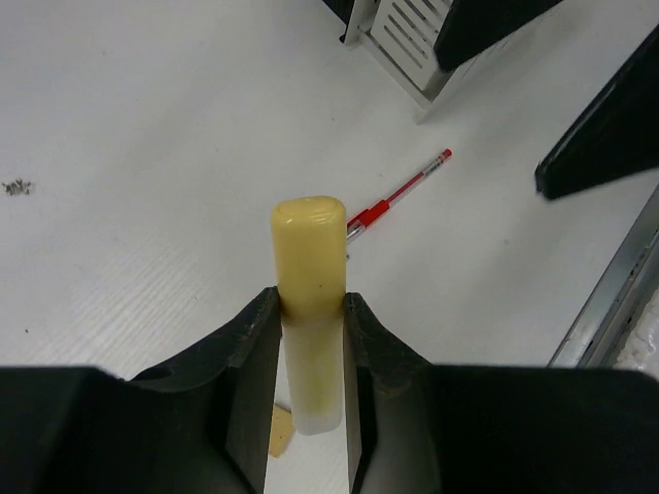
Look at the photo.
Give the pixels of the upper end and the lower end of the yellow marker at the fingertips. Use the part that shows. (310, 197) and (312, 434)
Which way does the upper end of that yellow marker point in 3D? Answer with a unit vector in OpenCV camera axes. (0.02, -0.80, -0.60)
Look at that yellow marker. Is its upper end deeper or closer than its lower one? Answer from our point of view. Closer
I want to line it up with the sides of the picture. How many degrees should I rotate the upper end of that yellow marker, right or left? Turn it right by 1 degree
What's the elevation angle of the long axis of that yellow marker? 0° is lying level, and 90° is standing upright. 49 degrees
